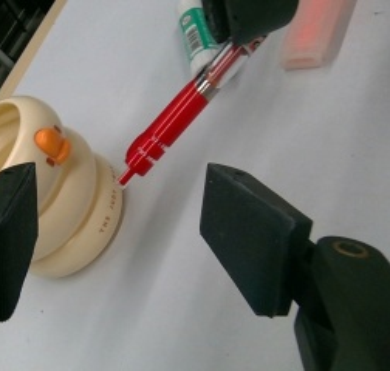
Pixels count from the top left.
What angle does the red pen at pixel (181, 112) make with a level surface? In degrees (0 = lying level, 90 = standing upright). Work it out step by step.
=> Ends: upper (255, 30); lower (117, 181)
Axis, lower to upper (right, down, forward): [0.69, -0.73, -0.02]
Up: [-0.37, -0.46, -0.81]
Result: 6°
